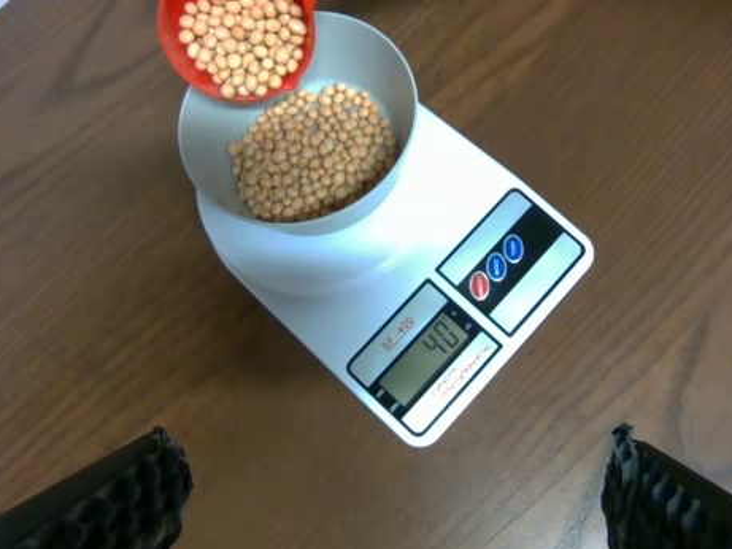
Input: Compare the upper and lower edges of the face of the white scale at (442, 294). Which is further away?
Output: upper
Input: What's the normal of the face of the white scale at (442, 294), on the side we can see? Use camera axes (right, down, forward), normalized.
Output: x=-0.07, y=-0.21, z=-0.97
